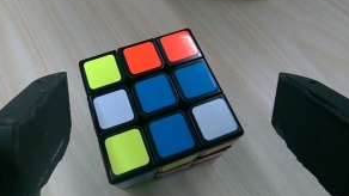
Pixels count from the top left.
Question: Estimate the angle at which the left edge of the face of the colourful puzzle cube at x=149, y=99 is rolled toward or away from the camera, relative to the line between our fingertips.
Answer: 2 deg away

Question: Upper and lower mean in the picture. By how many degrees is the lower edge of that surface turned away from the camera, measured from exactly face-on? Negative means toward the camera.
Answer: -22

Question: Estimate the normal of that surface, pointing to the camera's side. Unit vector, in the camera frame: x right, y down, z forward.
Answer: [0.07, -0.38, -0.92]

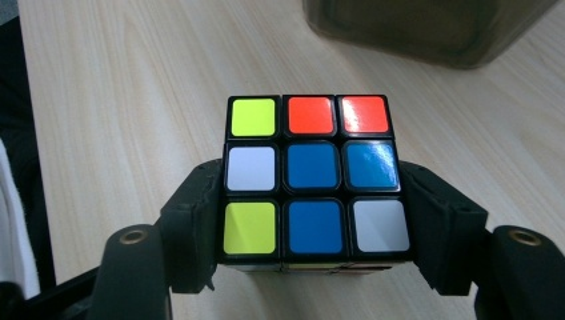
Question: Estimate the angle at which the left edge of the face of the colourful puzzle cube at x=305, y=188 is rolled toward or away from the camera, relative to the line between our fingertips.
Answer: 1 deg away

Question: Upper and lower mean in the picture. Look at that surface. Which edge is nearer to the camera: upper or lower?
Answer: lower

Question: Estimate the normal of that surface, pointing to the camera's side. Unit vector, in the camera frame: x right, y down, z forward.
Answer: [-0.02, -0.37, -0.93]

